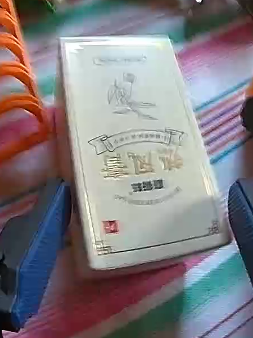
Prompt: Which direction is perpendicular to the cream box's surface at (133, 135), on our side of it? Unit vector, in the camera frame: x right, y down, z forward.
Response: x=0.11, y=-0.31, z=-0.94

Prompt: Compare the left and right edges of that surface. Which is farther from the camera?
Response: right

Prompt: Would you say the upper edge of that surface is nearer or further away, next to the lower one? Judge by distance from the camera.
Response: further away

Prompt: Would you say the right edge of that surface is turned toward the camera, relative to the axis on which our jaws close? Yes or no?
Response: no

